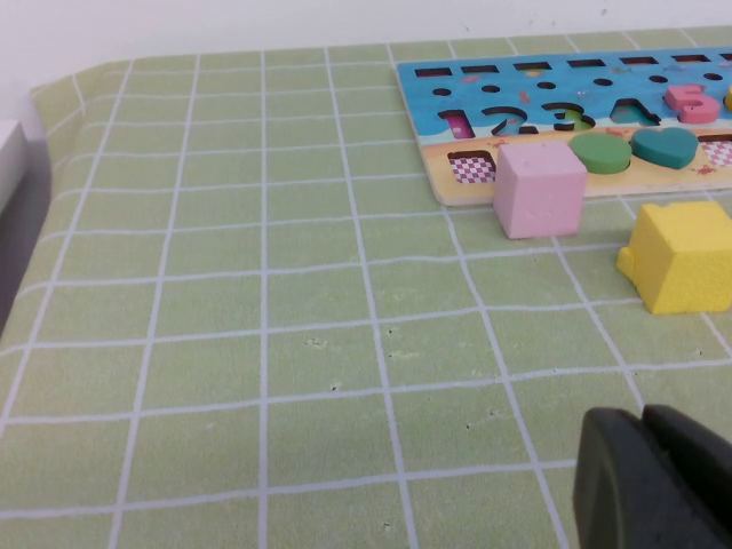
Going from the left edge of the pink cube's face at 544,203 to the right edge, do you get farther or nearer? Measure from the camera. Farther
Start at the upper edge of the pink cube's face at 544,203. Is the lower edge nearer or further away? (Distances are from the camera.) Further away
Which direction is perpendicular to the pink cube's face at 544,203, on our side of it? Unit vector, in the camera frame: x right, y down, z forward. x=0.11, y=0.57, z=-0.81
